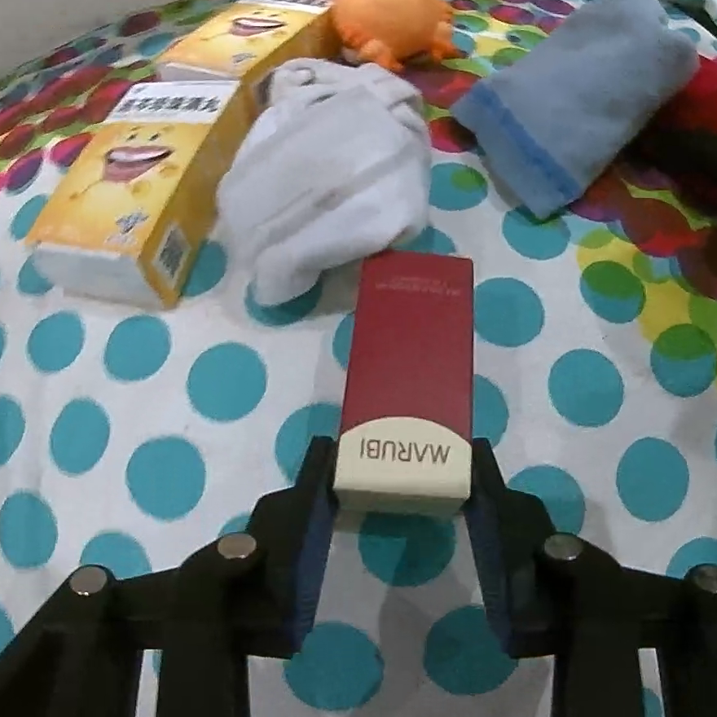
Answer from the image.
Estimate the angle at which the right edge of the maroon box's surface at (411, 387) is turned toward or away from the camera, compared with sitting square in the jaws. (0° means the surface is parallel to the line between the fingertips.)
toward by 1 deg
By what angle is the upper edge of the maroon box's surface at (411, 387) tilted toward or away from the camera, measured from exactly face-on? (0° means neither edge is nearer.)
away by 22 deg
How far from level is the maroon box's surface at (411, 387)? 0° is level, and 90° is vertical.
1 deg
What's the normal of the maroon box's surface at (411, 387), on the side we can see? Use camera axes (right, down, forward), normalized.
x=-0.07, y=-0.42, z=-0.90
